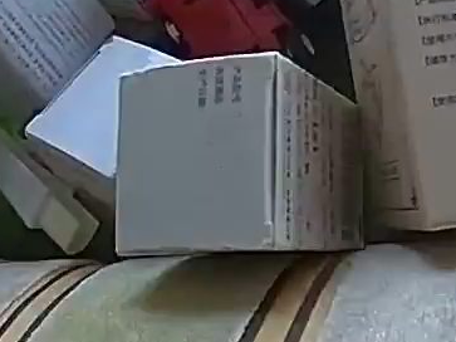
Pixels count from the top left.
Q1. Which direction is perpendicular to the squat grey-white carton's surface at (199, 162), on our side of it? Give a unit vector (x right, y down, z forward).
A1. x=-0.46, y=-0.07, z=-0.89

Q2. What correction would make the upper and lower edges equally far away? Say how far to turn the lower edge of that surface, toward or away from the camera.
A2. turn it away from the camera by 5°

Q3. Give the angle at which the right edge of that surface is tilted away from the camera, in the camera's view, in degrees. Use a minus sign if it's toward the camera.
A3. -29

